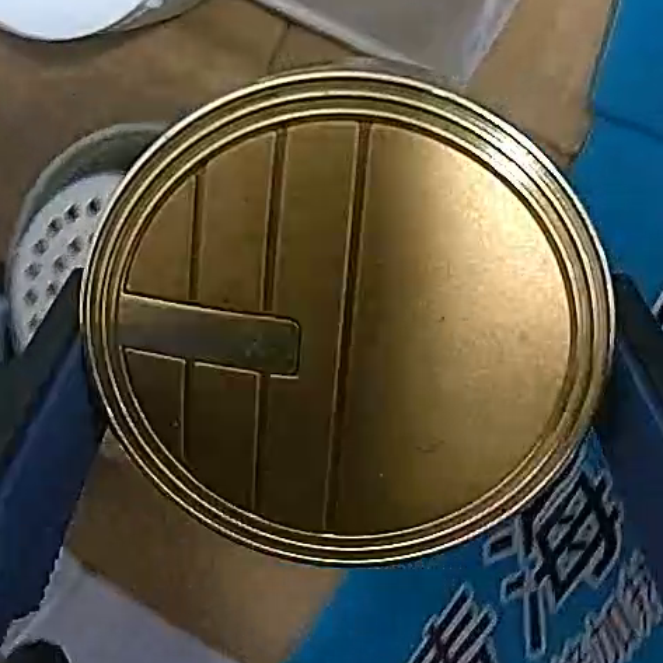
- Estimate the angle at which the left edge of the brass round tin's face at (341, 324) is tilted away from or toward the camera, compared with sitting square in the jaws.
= 2 degrees away from the camera
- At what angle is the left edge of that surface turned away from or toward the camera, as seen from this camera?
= 3 degrees away from the camera
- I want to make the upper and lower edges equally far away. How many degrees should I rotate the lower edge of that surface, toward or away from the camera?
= turn it 7 degrees toward the camera
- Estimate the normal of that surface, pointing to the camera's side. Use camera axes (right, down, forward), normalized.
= (-0.06, 0.13, -0.99)
